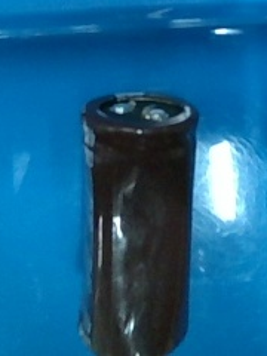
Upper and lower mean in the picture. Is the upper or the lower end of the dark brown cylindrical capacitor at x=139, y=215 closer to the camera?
The upper end.

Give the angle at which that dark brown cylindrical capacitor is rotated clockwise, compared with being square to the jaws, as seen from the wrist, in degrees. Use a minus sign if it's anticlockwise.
5

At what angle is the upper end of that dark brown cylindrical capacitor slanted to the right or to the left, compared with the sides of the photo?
To the right by 3 deg.

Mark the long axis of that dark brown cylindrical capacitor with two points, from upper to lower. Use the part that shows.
x=146, y=94 and x=131, y=355

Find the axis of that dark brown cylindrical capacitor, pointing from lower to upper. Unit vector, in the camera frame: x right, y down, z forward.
[0.04, -0.91, -0.40]

